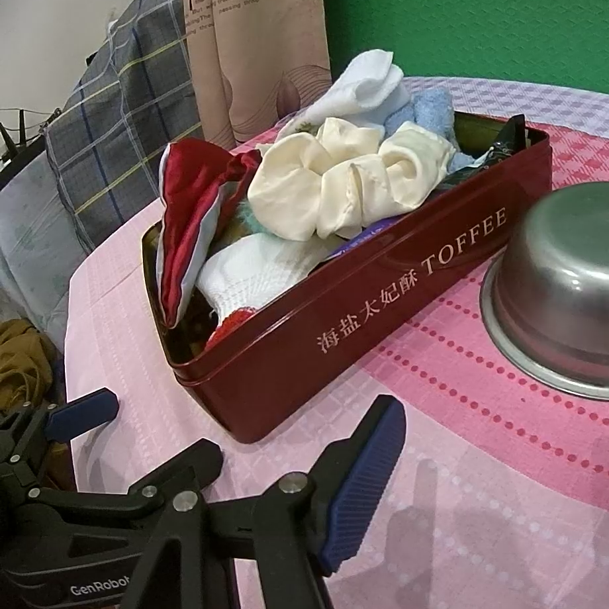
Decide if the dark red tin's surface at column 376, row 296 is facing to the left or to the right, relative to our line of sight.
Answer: to the right
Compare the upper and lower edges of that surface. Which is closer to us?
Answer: the upper edge
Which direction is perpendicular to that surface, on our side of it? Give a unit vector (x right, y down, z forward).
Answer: x=0.43, y=0.41, z=-0.81
